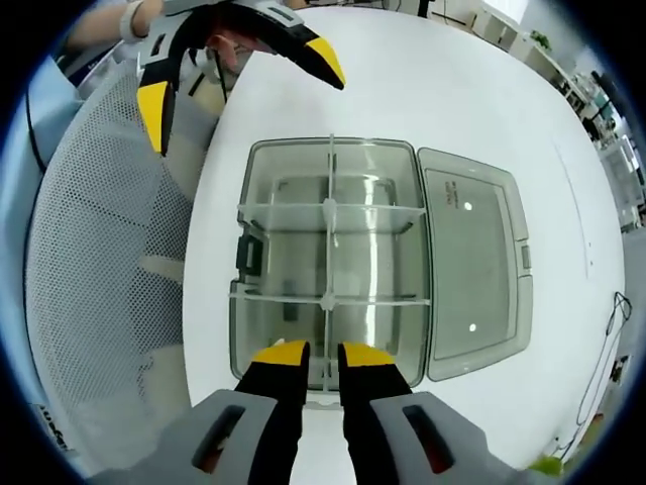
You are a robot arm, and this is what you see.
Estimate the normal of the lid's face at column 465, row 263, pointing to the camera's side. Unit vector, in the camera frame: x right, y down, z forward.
[0.00, -0.22, -0.98]
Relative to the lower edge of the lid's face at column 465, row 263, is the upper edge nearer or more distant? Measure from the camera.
more distant
